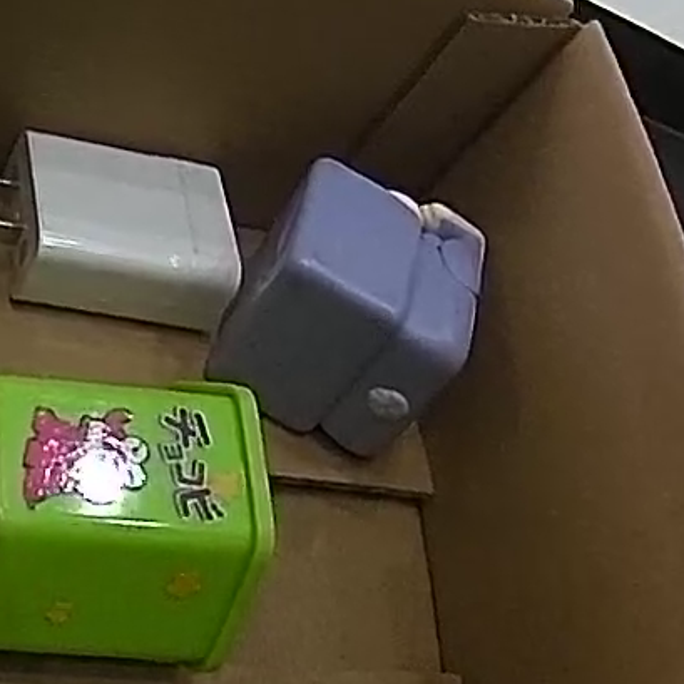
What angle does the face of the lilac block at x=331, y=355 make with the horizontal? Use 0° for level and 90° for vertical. 82 degrees.
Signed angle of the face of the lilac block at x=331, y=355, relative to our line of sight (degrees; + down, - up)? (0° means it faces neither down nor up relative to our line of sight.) 40
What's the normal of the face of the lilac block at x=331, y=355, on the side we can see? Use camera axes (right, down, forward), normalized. (-0.14, 0.64, -0.76)
